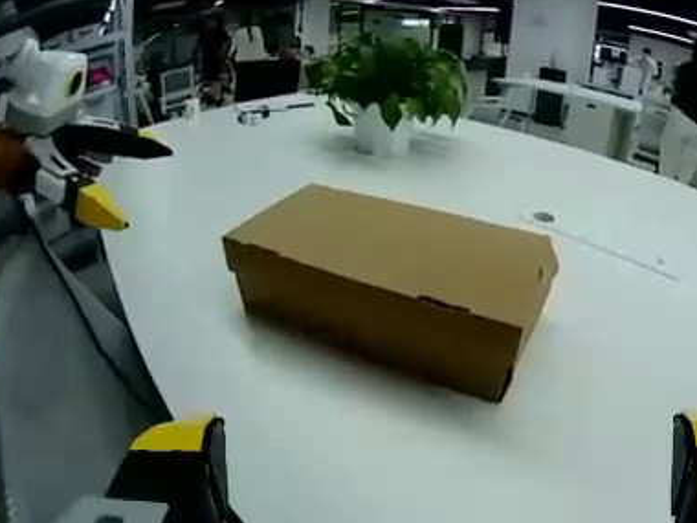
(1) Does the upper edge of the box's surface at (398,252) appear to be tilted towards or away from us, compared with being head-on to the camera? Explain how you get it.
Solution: Normal (right, down, forward): x=-0.06, y=-0.84, z=-0.54
Result: Away
